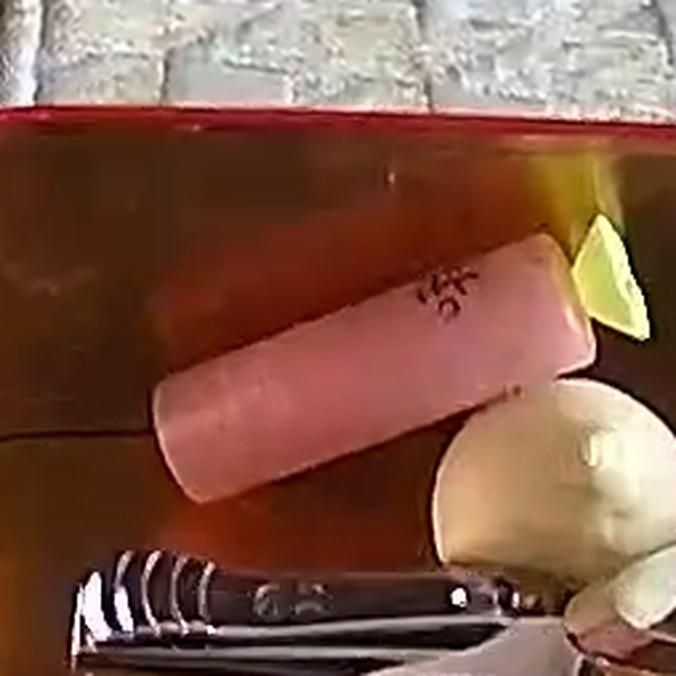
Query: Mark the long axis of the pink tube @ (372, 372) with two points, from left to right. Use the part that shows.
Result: (163, 453) and (583, 294)
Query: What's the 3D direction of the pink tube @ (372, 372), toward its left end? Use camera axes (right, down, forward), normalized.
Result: x=-0.91, y=0.35, z=0.22
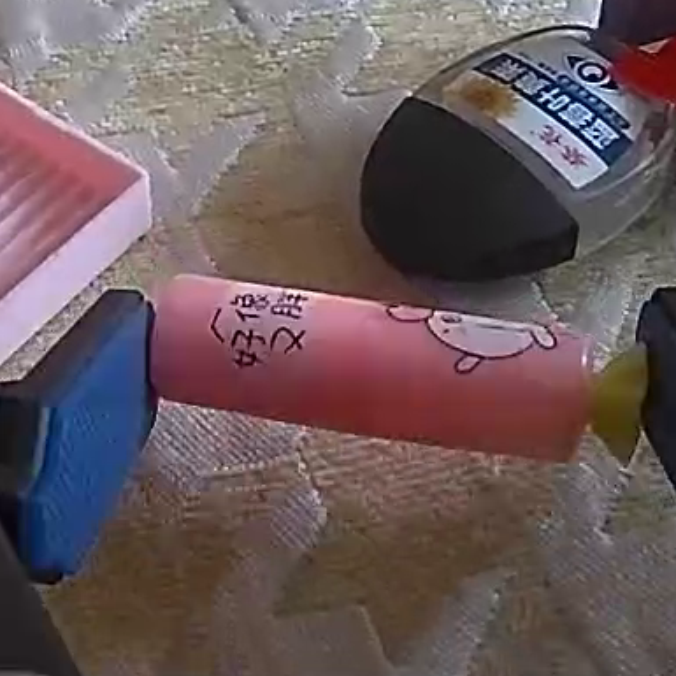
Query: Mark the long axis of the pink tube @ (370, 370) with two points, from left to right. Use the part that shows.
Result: (150, 326) and (591, 407)
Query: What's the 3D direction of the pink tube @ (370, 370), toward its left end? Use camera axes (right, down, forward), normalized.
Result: x=-0.97, y=-0.18, z=0.13
